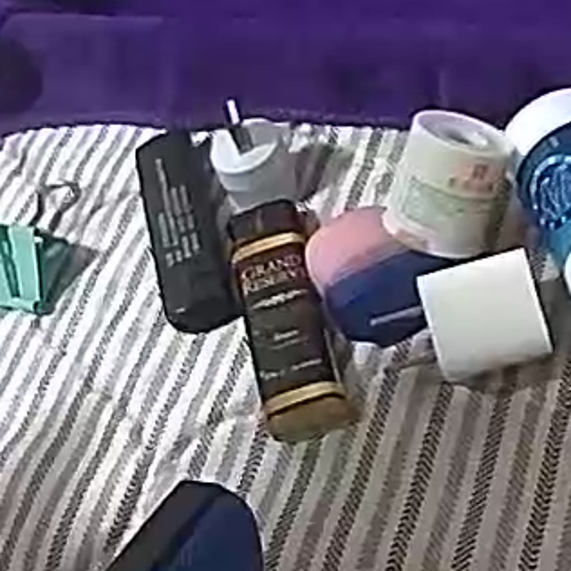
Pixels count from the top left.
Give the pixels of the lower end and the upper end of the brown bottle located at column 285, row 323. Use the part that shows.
column 315, row 441 and column 258, row 203
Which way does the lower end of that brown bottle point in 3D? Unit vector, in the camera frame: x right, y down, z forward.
[0.17, 0.73, -0.66]
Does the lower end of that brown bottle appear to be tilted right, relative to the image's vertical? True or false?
True
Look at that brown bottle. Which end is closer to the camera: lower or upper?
Lower
